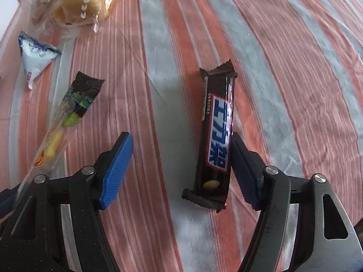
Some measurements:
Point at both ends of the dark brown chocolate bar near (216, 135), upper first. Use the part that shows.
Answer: (220, 59) and (206, 210)
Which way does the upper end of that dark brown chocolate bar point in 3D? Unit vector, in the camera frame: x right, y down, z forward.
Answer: [0.14, -0.98, 0.17]
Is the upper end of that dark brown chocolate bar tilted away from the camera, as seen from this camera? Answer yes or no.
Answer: yes
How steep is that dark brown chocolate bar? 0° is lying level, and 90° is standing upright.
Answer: 1°
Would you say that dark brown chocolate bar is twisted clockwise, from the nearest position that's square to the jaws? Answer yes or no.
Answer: yes
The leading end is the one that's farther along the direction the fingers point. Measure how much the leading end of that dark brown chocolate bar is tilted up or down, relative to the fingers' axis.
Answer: 51° up
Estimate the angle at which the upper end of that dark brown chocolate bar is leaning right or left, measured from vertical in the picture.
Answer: 5° right
